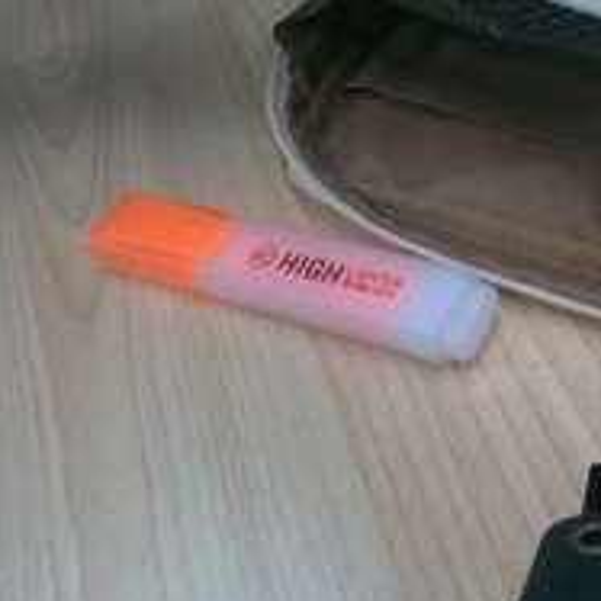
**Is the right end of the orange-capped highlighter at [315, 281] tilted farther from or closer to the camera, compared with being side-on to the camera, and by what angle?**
43 degrees closer.

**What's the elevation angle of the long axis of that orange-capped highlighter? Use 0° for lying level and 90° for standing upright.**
1 degree.

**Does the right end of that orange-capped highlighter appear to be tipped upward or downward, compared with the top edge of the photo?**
Down.

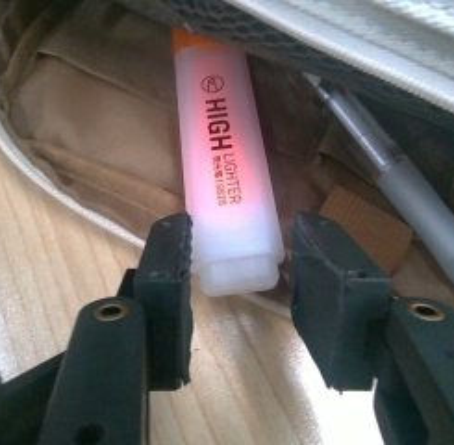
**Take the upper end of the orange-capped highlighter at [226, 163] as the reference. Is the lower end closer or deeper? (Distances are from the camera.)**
Closer.

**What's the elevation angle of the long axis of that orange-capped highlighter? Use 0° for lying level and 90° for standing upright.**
1 degree.

